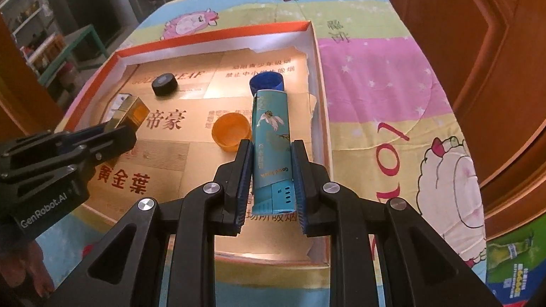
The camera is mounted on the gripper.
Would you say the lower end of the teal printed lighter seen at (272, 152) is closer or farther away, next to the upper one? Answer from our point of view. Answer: Closer.
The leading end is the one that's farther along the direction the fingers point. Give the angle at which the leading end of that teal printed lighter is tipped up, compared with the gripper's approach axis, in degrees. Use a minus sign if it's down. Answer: 30
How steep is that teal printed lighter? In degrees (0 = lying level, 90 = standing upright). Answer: 0 deg.
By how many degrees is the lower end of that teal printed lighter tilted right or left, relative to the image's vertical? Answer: 2 deg right.
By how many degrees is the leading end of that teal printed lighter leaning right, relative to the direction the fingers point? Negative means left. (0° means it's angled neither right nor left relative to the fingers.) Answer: -3
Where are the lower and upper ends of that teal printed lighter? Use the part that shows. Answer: (275, 214) and (269, 89)
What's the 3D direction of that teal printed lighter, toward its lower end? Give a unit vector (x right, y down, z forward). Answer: (0.04, 0.88, -0.48)
